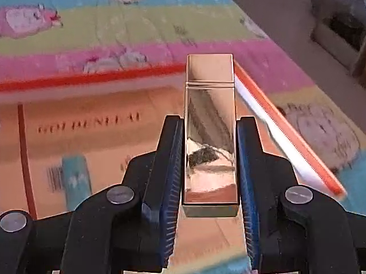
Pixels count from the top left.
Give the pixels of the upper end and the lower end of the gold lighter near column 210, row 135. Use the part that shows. column 208, row 54 and column 212, row 217
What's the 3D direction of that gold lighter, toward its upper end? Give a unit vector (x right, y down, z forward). (0.02, -0.90, 0.44)
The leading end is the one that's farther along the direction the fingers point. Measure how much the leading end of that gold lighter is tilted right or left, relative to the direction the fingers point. 1 degree left.
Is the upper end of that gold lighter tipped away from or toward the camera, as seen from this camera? Away.
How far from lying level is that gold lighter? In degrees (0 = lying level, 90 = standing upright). 18 degrees.
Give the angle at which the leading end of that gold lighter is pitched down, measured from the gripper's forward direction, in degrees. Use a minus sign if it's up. -32
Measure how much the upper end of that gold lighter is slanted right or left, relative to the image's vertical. 1 degree left.
